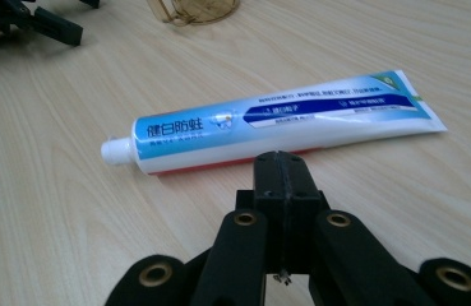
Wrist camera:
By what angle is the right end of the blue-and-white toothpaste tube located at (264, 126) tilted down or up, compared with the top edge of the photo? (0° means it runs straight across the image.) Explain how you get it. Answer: Ends: right (442, 94); left (102, 156)
Result: up by 10 degrees
